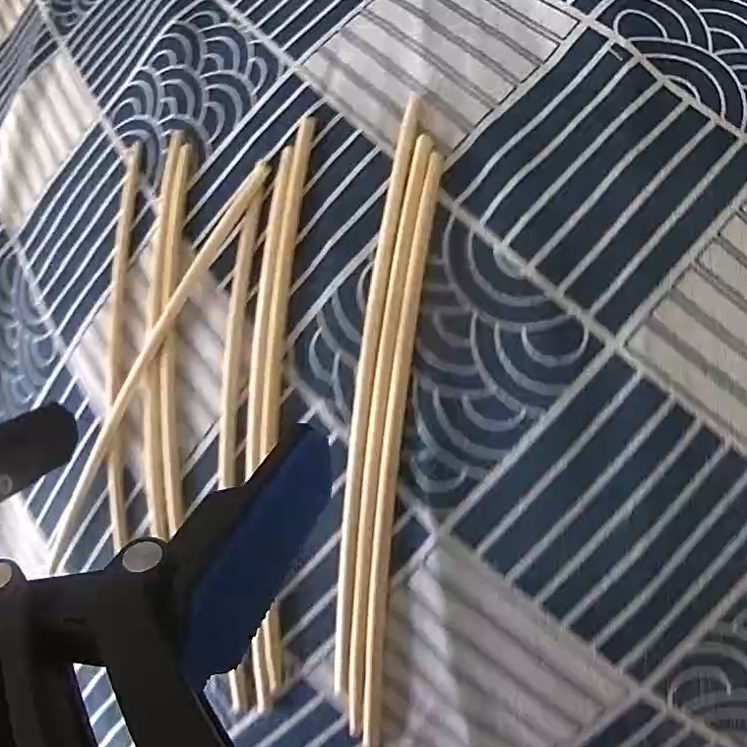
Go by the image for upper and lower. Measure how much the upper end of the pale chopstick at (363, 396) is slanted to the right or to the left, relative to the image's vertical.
Right by 7 deg.
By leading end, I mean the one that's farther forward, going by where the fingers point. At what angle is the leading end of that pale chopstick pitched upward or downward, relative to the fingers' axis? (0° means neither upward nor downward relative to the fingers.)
Up by 63 deg.
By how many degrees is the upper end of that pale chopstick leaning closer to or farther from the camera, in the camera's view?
Closer by 4 deg.
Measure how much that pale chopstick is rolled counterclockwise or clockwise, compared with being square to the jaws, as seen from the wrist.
CW by 7 deg.
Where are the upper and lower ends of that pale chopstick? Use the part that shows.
(416, 96) and (343, 697)
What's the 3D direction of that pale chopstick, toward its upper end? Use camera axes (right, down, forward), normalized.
(0.14, -0.99, -0.01)
